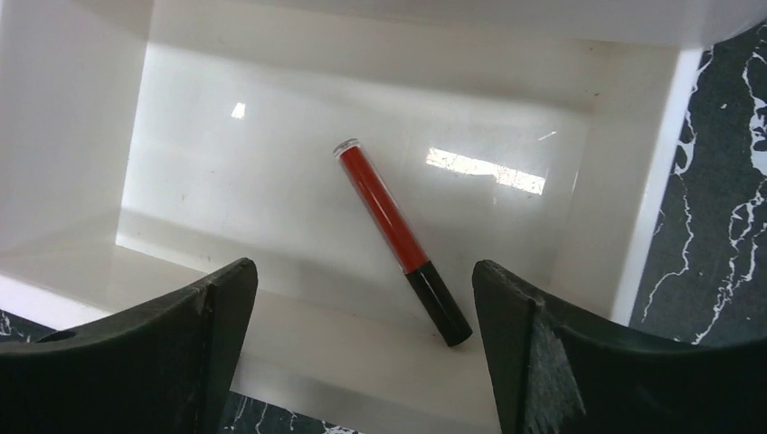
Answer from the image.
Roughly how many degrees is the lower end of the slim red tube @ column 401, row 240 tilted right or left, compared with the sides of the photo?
right by 31 deg

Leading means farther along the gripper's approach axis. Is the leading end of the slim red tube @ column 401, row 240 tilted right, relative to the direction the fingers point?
no

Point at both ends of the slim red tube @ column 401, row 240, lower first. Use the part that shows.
column 462, row 342 and column 342, row 142

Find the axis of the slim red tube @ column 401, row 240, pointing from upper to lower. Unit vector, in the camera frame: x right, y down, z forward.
[0.51, 0.86, 0.01]

